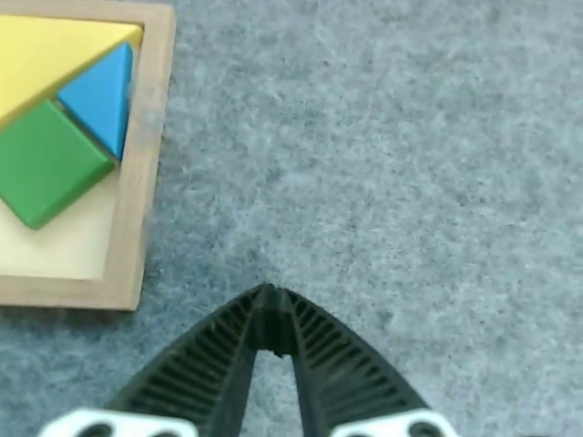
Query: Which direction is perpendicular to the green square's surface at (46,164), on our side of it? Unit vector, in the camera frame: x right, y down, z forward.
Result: [0.04, -0.27, -0.96]
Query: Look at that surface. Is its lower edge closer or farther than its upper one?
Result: closer
